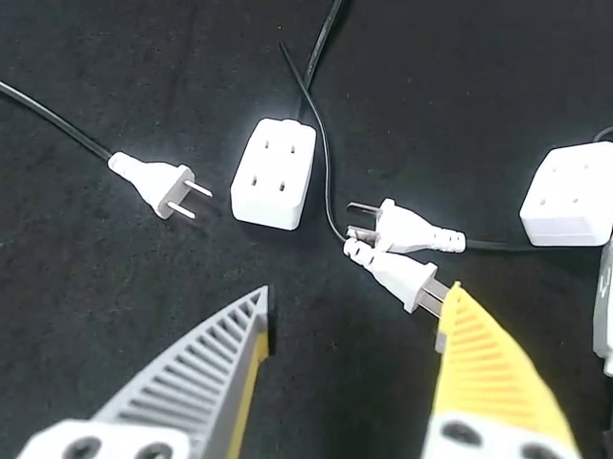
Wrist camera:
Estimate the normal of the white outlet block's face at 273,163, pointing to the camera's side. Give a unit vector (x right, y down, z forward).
[0.07, -0.50, -0.86]
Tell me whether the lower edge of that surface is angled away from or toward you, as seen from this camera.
toward me
